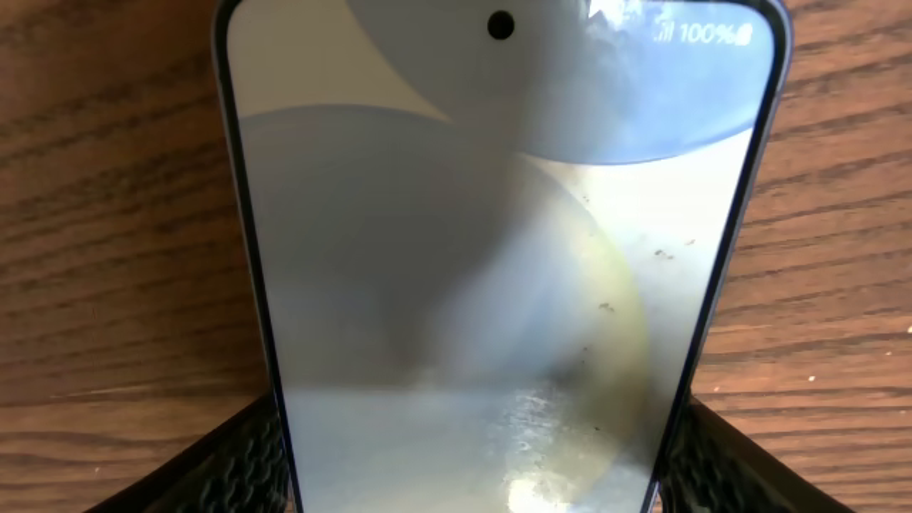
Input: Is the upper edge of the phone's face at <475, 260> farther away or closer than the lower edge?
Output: Closer.
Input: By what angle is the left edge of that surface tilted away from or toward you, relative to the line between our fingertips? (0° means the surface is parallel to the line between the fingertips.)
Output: Away by 2 degrees.
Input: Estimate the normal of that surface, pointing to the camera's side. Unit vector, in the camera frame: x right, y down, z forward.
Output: [-0.04, 0.41, -0.91]
